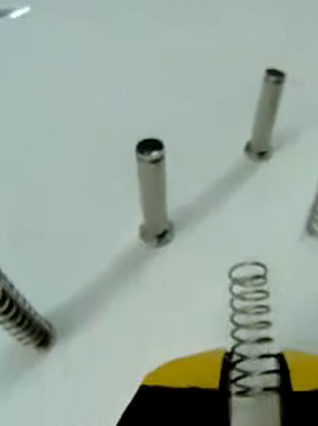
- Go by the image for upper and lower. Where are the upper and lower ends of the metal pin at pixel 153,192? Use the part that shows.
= 150,138 and 157,245
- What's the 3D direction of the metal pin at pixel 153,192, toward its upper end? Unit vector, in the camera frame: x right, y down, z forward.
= (-0.03, -0.59, -0.80)
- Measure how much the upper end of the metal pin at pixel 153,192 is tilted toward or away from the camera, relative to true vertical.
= 0 degrees
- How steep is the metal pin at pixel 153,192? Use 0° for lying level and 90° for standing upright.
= 90 degrees
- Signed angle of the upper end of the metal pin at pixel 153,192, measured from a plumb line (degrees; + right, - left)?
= 0
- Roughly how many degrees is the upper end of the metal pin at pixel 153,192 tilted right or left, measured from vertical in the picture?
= Left by 4 degrees
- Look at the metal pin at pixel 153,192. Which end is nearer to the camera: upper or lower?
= The upper end
